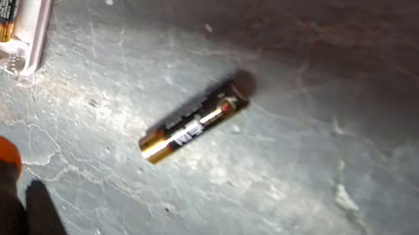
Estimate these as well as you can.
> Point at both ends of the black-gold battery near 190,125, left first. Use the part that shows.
142,156 and 241,91
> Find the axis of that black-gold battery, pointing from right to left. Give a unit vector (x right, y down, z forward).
[-0.76, 0.56, 0.34]
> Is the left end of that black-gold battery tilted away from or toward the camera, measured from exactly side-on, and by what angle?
Away from the camera by 22°.
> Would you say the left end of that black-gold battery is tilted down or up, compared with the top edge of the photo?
Down.
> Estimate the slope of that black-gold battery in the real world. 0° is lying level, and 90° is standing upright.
0°.
